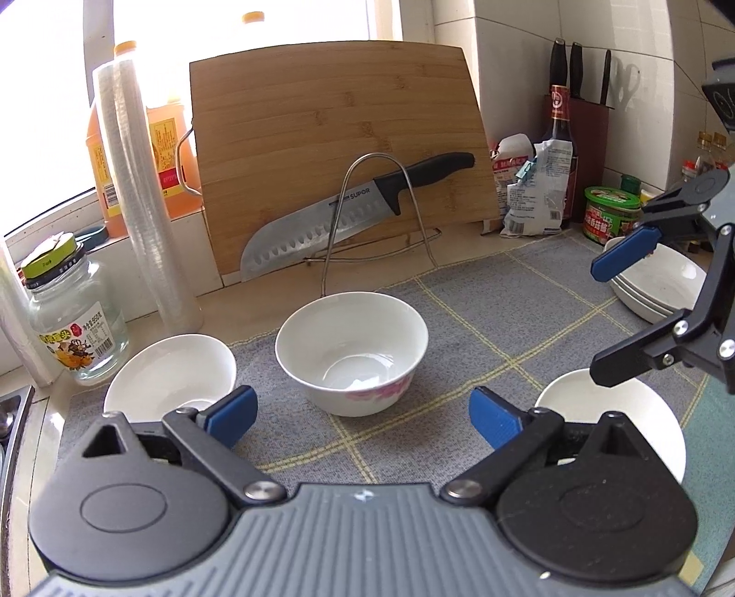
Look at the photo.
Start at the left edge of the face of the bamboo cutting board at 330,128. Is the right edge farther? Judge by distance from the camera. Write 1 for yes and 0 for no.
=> 1
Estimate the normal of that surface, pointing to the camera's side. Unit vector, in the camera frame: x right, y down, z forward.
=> x=0.31, y=0.15, z=-0.94
